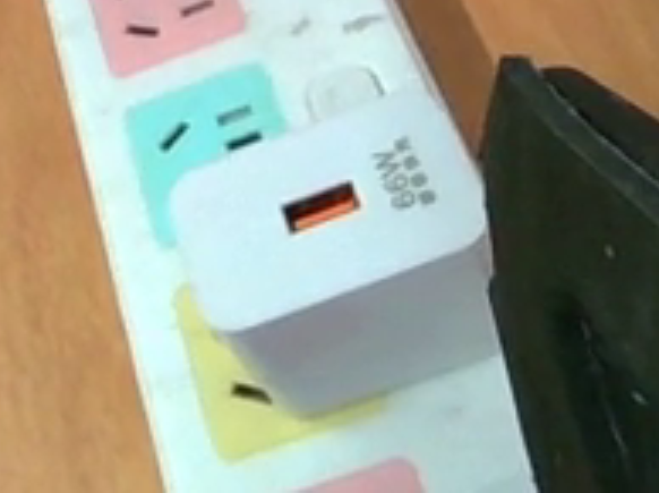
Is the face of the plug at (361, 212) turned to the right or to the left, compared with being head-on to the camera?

left

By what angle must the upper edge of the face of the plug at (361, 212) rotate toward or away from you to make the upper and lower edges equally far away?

turn it toward me by 20°

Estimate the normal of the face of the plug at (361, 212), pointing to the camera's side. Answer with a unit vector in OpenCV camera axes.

[-0.20, -0.32, -0.93]

